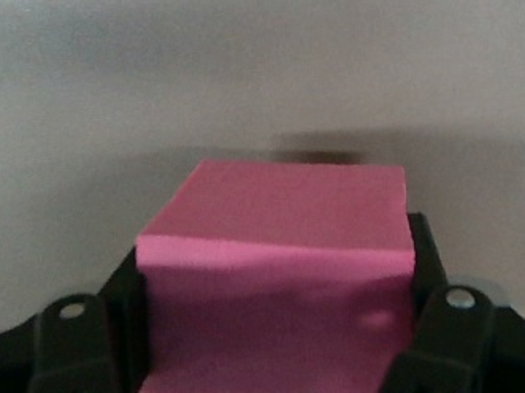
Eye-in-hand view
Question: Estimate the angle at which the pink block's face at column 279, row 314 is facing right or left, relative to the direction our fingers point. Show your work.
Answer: Normal (right, down, forward): x=-0.17, y=0.37, z=-0.91
Fingers: x=0.09, y=-0.39, z=0.92
Result: 4 deg left

